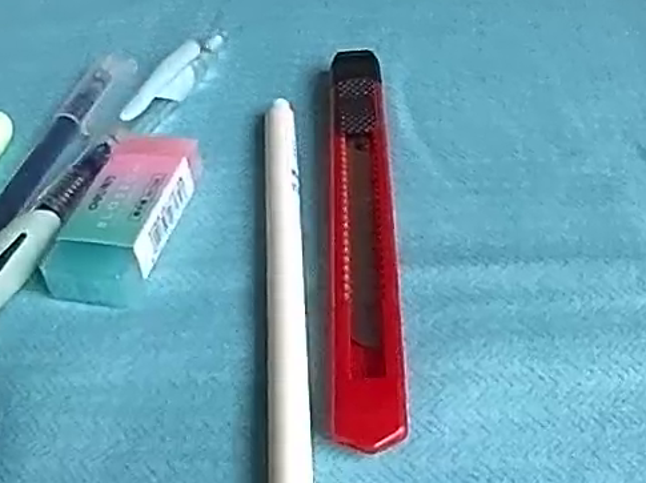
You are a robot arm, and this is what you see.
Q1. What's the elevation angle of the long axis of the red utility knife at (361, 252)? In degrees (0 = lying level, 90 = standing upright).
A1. 2 deg

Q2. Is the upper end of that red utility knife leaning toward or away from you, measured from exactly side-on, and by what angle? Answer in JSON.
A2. {"direction": "away", "degrees": 46}

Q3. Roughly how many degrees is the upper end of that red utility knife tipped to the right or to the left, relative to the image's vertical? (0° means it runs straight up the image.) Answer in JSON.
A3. {"direction": "left", "degrees": 3}

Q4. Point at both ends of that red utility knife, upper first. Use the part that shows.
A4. (349, 51) and (369, 454)

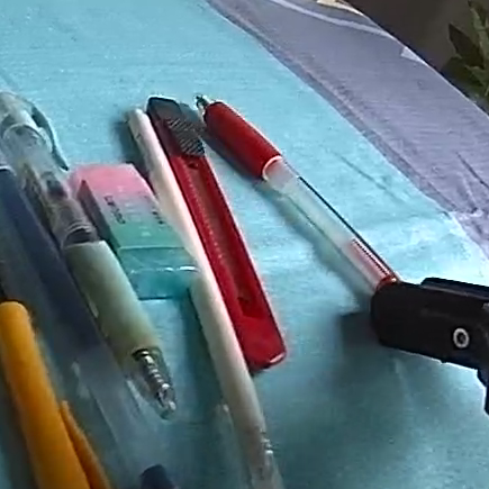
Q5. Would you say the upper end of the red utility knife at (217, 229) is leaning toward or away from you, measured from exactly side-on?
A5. away

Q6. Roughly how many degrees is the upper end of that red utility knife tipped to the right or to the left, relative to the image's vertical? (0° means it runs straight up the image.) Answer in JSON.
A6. {"direction": "left", "degrees": 21}

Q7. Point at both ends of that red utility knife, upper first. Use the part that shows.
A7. (161, 94) and (266, 367)

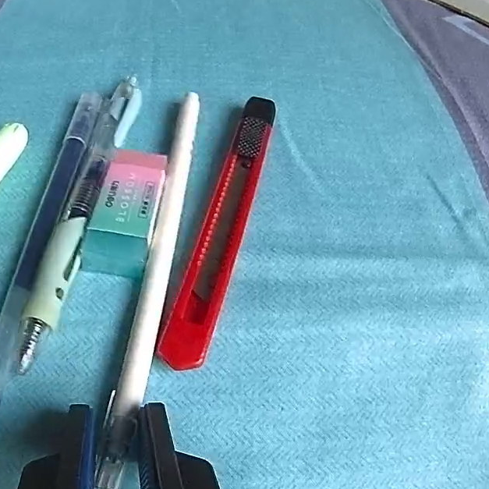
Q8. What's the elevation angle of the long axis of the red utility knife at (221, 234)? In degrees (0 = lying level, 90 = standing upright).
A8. 3 deg

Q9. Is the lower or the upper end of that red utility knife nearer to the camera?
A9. lower

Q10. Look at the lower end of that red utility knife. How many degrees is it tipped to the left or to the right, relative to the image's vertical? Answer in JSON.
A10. {"direction": "left", "degrees": 18}

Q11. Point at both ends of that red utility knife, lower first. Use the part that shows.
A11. (174, 369) and (264, 98)

